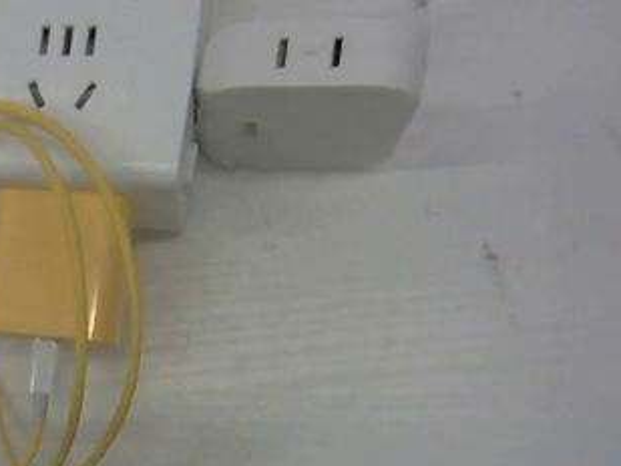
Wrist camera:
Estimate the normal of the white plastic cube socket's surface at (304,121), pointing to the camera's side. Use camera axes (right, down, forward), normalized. x=-0.06, y=0.97, z=-0.25
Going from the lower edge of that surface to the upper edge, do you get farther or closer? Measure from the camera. closer
